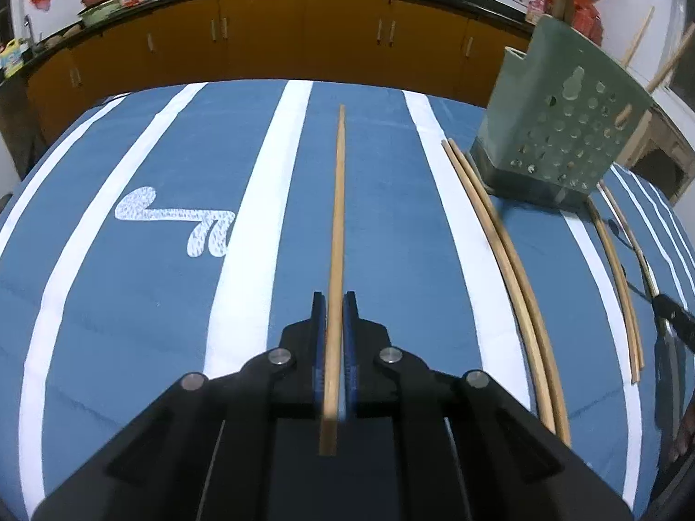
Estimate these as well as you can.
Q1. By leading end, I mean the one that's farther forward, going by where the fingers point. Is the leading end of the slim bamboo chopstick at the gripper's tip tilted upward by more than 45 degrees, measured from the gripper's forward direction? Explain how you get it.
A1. Ends: upper (342, 105); lower (329, 455)
Axis, lower to upper (right, down, forward): (0.01, -0.81, 0.59)
Fingers: (-0.06, -0.36, 0.93)
Result: No

